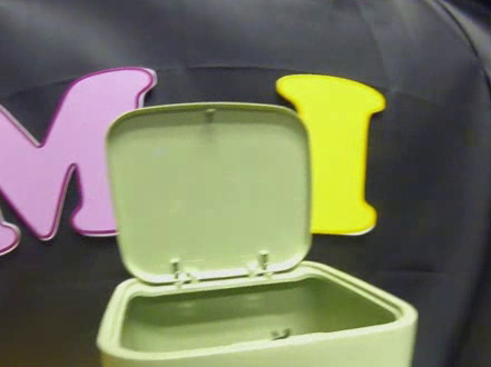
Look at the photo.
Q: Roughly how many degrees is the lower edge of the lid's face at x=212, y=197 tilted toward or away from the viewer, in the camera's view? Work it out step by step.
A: Normal (right, down, forward): x=0.26, y=0.05, z=-0.96
Result: 5° away.
